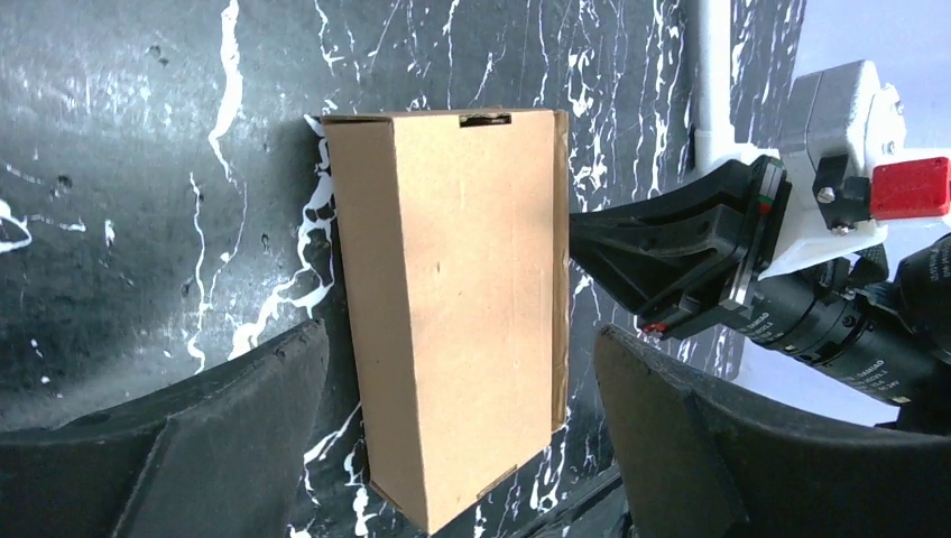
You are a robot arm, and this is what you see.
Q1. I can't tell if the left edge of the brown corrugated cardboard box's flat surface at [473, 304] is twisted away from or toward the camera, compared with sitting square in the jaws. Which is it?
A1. toward

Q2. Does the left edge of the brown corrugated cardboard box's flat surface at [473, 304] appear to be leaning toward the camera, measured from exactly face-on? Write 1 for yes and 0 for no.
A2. 1

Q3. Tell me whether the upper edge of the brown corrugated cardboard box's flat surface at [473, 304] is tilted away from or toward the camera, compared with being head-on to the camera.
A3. toward

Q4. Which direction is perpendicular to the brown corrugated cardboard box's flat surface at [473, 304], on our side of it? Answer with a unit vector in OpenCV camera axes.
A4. x=0.70, y=0.18, z=-0.69

